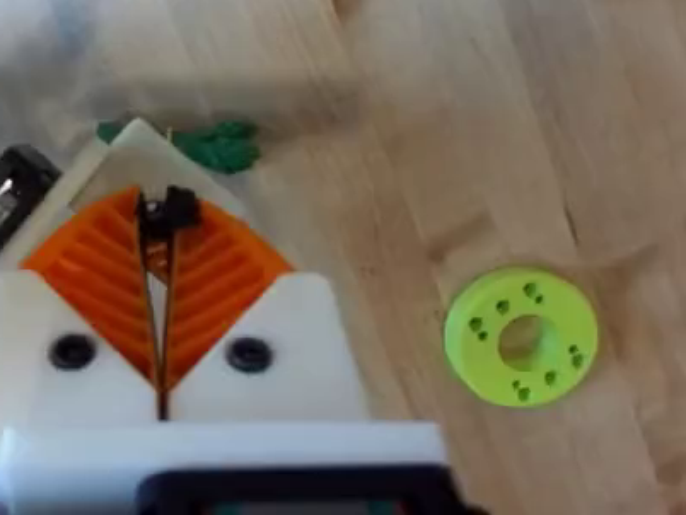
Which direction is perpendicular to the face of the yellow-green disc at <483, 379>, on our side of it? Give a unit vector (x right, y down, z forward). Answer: (0.30, 0.17, -0.94)
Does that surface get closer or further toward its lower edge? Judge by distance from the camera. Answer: Further.
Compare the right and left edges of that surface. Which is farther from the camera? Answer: Right.
